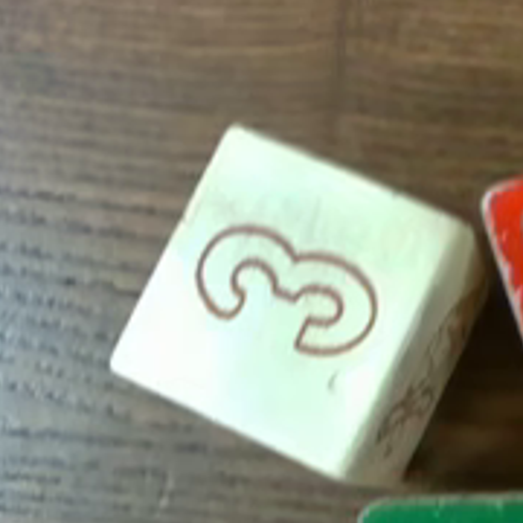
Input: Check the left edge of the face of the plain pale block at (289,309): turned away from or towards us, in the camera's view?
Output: away
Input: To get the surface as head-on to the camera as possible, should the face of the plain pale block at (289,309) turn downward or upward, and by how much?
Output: turn it down by 10°
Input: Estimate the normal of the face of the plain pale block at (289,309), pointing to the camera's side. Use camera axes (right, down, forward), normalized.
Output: [-0.32, -0.21, -0.93]
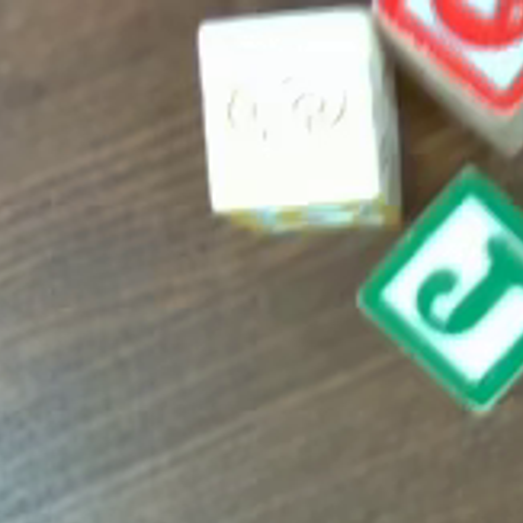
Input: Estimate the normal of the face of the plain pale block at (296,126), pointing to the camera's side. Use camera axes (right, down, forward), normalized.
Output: [-0.26, -0.09, -0.96]
